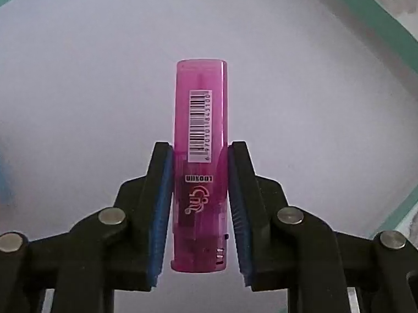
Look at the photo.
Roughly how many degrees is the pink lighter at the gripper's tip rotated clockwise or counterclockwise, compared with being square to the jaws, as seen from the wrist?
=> 1° clockwise
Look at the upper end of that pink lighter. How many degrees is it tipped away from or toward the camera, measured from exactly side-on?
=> 2° away from the camera
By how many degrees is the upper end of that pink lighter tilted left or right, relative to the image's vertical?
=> 1° right
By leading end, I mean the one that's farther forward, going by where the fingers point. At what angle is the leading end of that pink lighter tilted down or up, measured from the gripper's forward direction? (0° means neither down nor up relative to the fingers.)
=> 56° up
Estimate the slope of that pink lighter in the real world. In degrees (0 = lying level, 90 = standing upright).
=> 11°
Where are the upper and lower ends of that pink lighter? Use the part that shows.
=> (204,59) and (199,272)
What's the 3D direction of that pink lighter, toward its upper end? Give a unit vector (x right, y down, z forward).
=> (0.02, -1.00, 0.06)
